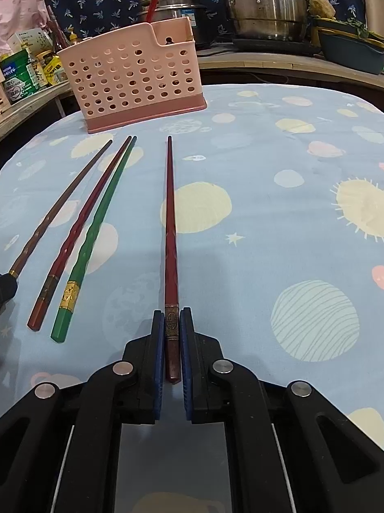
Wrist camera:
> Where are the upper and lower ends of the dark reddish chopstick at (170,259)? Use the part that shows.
(169,136) and (172,383)
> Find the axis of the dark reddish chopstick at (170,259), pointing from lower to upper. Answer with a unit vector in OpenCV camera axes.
[-0.06, -0.77, 0.63]
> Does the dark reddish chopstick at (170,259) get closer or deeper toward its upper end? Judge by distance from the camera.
deeper
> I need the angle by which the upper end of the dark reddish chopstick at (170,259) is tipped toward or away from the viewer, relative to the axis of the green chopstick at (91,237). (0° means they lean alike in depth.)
2° away from the viewer
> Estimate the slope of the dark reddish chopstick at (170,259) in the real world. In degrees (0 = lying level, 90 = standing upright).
1°
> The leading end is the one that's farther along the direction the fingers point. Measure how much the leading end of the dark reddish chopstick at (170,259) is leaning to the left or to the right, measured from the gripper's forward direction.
1° to the left
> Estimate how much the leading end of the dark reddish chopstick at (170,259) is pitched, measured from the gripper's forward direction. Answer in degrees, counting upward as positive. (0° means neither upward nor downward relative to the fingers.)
36
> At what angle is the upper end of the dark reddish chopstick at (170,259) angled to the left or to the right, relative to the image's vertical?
1° to the left
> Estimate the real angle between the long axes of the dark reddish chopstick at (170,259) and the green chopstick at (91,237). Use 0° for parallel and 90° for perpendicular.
6°
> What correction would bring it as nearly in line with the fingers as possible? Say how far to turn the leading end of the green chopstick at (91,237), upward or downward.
turn it 38° downward
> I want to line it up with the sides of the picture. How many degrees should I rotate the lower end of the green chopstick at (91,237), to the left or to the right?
turn it 21° to the right
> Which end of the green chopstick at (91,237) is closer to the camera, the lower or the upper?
the lower end
